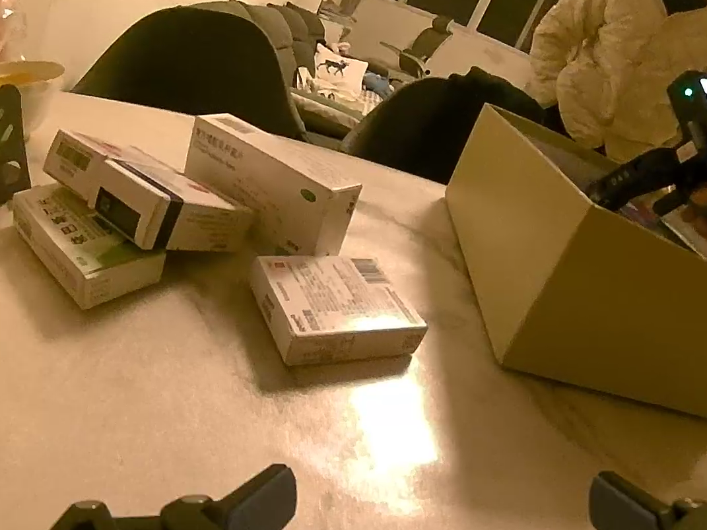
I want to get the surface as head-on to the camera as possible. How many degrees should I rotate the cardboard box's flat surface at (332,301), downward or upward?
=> Turn it downward by 55°
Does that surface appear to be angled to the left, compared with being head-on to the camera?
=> No
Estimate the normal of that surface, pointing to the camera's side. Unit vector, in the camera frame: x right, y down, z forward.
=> x=0.30, y=-0.82, z=-0.48
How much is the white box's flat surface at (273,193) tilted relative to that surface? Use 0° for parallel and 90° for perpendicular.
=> 85°
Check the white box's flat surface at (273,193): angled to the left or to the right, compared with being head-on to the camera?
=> To the left
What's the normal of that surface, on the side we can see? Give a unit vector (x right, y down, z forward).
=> x=-0.55, y=0.18, z=-0.82
